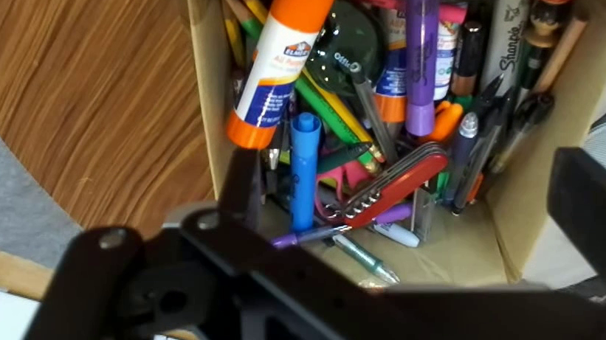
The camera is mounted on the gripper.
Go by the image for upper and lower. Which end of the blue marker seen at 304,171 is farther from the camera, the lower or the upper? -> lower
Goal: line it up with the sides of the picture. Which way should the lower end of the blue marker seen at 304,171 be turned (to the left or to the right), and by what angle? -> turn it right by 2 deg
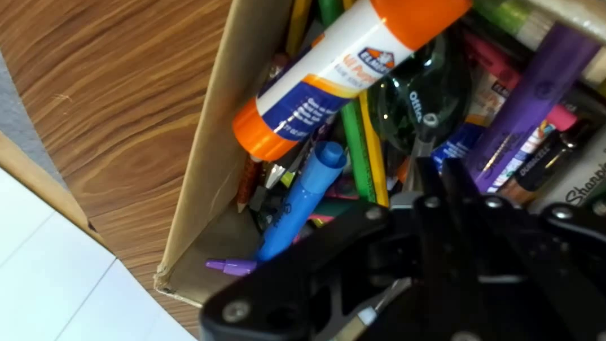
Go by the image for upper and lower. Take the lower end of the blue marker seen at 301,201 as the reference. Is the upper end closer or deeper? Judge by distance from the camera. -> closer
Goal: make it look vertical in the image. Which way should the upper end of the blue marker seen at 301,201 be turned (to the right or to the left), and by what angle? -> turn it left by 33 deg
